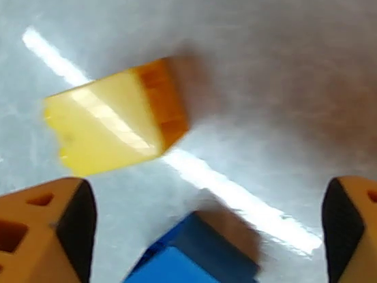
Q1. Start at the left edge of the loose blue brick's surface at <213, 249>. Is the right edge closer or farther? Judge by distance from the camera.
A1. farther

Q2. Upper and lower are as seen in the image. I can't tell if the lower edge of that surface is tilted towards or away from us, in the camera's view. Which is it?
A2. towards

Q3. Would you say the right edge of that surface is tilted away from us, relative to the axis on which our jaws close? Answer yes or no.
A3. yes

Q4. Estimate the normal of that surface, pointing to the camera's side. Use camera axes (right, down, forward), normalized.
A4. [0.65, -0.66, -0.38]

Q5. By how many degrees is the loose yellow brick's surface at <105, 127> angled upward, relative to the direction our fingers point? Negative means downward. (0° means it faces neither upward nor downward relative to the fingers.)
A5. 37

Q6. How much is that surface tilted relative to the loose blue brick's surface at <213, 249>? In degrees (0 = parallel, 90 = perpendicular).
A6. 87°

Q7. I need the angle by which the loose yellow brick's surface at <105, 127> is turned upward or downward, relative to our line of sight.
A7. down by 12°

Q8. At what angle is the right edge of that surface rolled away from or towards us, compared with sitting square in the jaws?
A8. towards by 12°

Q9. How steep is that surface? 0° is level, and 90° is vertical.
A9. 2°

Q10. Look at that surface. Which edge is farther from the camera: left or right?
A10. left

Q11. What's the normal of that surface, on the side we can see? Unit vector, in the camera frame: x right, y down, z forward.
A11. [-0.24, 0.23, -0.94]

